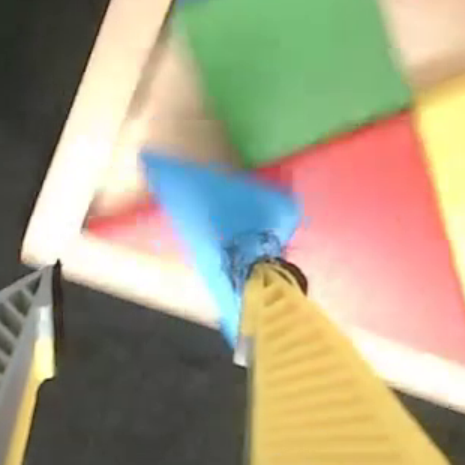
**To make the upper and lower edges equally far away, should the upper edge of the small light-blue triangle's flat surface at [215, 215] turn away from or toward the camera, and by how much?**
turn it 23° away from the camera

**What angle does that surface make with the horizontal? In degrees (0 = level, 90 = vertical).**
4°

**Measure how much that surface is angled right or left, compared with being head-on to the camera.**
4° right

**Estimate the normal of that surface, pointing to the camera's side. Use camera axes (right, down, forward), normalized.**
[0.09, 0.42, -0.91]

